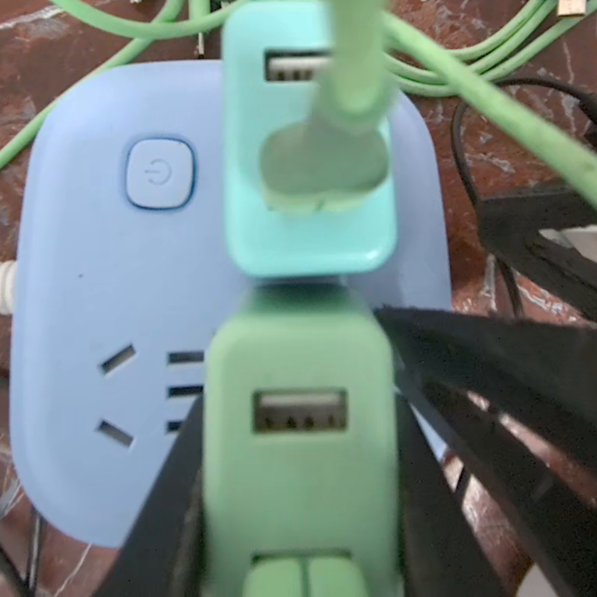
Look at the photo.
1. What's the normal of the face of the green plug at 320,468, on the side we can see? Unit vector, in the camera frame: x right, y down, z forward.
(0.07, 0.12, -0.99)
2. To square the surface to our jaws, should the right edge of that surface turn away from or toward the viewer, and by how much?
turn it 4 degrees toward the viewer
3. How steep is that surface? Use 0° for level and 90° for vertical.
1 degree
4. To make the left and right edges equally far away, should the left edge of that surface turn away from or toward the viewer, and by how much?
turn it 7 degrees away from the viewer
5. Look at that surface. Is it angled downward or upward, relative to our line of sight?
down
